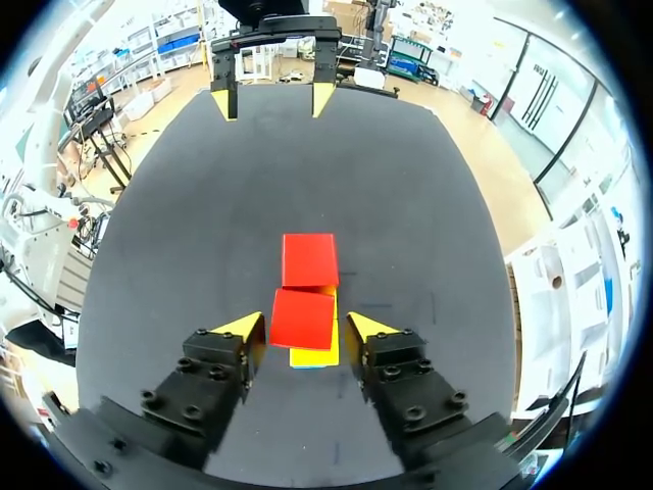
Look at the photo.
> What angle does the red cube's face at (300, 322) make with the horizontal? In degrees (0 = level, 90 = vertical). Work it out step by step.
Normal (right, down, forward): [0.09, -0.43, -0.90]
Up: [0.13, -0.44, -0.89]
Result: 2 deg.
